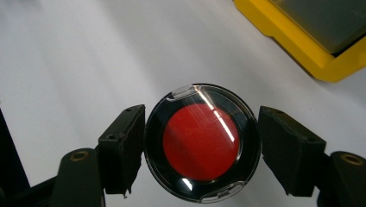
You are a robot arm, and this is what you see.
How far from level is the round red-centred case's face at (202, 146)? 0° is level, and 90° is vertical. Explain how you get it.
Normal (right, down, forward): x=0.01, y=-0.19, z=-0.98
Up: x=-0.09, y=-0.28, z=-0.96
Result: 8°
